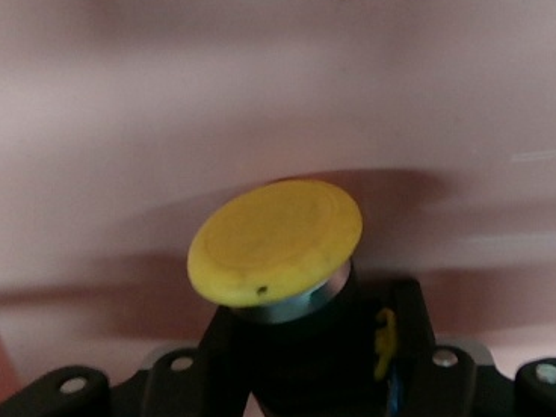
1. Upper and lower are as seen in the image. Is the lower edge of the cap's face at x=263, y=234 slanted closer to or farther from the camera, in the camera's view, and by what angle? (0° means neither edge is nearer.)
closer by 46 degrees
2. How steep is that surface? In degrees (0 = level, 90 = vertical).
78 degrees
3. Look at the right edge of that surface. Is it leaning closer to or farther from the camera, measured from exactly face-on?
closer
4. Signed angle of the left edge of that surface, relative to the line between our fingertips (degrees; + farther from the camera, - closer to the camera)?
10
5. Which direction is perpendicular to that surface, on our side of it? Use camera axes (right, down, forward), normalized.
(-0.27, -0.72, -0.64)
